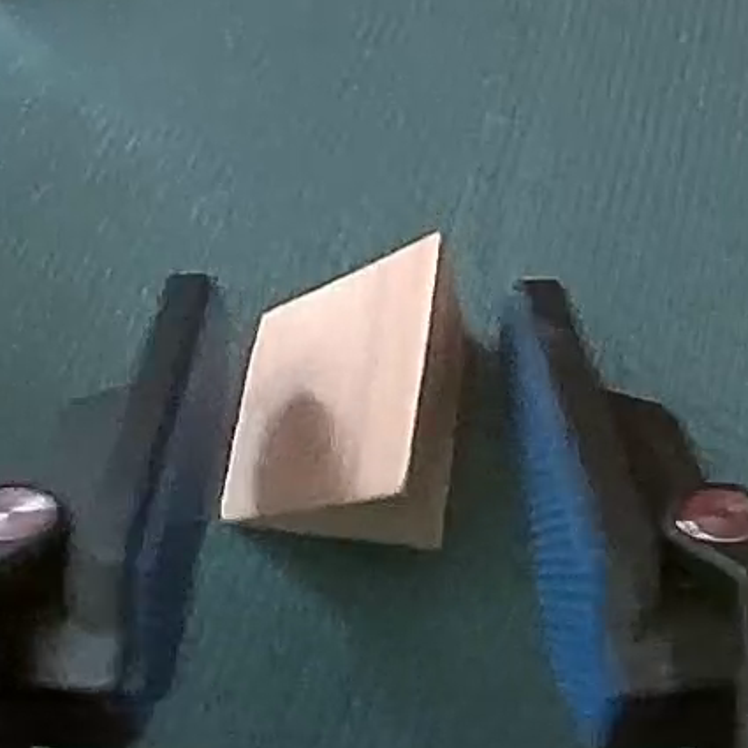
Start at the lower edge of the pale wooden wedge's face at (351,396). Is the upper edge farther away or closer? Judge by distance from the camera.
farther away
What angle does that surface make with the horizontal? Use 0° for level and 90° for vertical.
33 deg
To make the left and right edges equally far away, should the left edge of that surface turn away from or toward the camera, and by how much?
turn it 46 deg toward the camera
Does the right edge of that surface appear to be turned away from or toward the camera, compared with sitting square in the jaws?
toward
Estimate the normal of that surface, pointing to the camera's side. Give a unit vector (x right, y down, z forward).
(-0.68, -0.27, -0.68)
